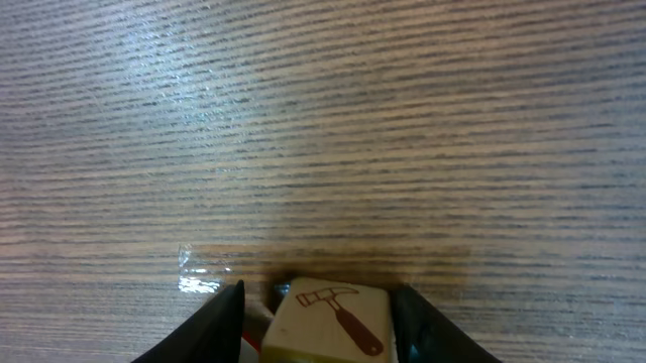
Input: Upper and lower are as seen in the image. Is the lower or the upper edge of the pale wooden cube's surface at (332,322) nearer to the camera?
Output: Lower
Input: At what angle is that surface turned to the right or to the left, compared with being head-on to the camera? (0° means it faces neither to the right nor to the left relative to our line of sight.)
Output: 5° right
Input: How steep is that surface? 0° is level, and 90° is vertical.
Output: 86°
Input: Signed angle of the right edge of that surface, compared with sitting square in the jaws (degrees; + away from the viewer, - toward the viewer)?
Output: 2
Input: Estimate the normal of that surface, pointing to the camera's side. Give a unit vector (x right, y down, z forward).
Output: (0.04, -0.95, -0.31)
